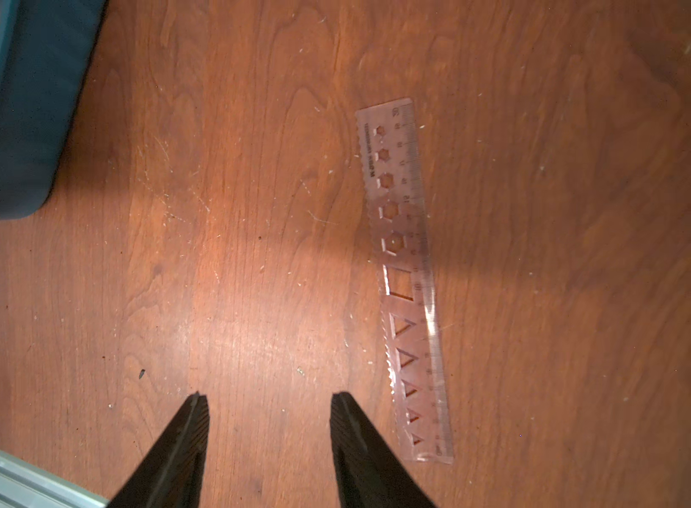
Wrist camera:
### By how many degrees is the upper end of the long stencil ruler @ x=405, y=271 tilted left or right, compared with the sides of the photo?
left by 6 degrees

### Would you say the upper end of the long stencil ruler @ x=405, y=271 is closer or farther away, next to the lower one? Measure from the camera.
closer

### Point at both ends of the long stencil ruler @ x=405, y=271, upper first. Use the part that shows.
x=387, y=101 and x=424, y=462

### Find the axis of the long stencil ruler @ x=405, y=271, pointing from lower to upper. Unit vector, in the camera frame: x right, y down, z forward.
[-0.12, -0.99, -0.11]

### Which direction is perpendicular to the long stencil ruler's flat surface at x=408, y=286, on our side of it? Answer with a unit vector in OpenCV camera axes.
[0.01, 0.11, -0.99]

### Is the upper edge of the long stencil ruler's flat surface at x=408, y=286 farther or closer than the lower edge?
closer

